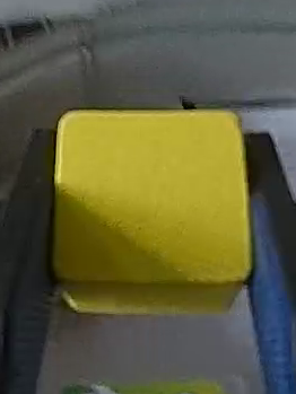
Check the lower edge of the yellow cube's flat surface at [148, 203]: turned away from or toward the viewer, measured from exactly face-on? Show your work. Normal (right, down, forward): (-0.02, -0.30, -0.96)
Result: toward the viewer
